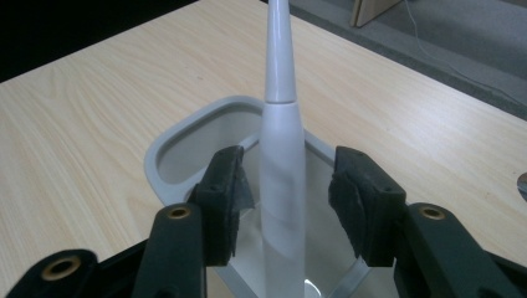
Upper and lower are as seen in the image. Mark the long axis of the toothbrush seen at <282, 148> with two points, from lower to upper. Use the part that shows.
<286, 297> and <278, 0>

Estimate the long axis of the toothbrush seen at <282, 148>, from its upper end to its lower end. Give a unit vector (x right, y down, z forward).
[0.04, 0.99, 0.17]

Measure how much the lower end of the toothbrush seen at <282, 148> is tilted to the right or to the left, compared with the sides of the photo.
2 degrees right

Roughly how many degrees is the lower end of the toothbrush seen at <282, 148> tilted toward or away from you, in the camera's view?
13 degrees away

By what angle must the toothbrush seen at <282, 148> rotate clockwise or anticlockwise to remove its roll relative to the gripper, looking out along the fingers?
Turn it 3 degrees clockwise

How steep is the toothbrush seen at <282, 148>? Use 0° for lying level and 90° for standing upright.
46 degrees

